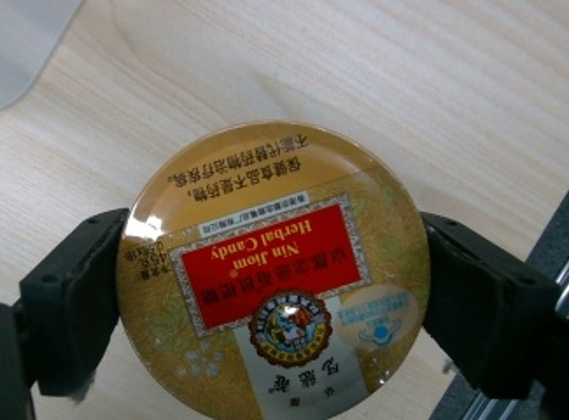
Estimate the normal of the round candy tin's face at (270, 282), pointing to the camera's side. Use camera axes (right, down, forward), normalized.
(0.15, 0.08, -0.99)
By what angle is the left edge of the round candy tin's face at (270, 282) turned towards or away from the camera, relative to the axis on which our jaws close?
Towards by 1°.
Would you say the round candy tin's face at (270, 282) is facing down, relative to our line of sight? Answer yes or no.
Yes.
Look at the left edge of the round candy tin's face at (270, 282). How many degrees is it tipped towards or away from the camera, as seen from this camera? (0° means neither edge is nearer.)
Towards by 7°.
